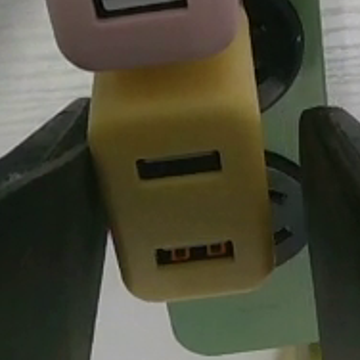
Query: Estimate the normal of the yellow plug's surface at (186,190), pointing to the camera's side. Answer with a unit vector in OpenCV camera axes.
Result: [0.04, 0.64, -0.77]
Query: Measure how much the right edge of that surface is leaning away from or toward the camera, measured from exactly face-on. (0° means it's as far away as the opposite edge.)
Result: 3° away from the camera
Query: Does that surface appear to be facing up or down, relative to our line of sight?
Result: Down
